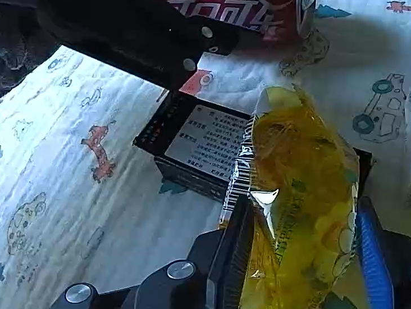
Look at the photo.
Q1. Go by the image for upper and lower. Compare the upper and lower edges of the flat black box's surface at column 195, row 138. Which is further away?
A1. the upper edge

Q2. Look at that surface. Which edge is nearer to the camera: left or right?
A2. the right edge

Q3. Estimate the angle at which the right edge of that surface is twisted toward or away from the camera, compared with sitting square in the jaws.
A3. toward the camera by 5 degrees

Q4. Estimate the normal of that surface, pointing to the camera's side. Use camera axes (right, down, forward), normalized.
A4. (-0.30, -0.50, -0.81)

